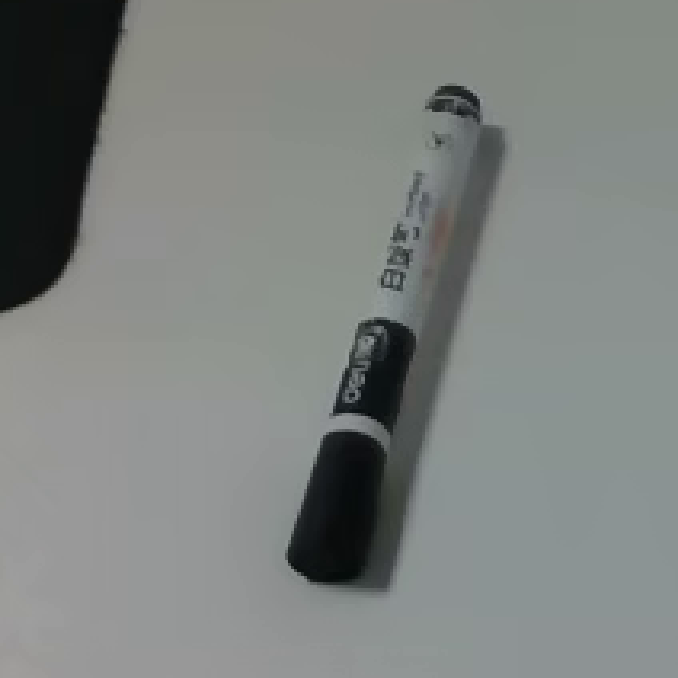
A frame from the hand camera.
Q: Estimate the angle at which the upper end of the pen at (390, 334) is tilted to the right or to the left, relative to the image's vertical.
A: 17° to the right
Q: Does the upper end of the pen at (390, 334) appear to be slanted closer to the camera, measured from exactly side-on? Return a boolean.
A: false
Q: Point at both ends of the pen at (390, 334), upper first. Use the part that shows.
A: (465, 88) and (315, 581)
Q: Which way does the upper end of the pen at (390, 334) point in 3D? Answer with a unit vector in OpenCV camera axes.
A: [0.25, -0.78, 0.57]
